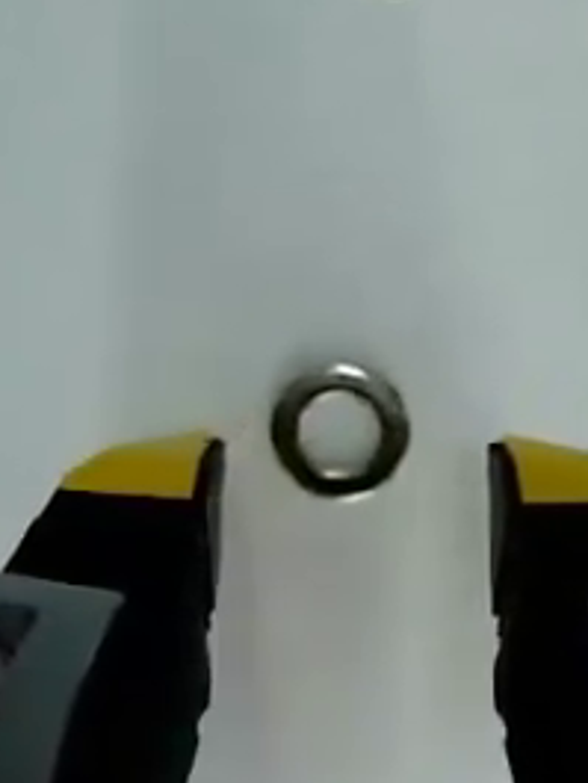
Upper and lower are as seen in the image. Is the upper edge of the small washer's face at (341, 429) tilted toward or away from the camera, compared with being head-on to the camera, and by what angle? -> Toward the camera by 4 degrees.
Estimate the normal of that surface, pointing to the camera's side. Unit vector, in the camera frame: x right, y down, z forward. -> (-0.08, 0.01, -1.00)
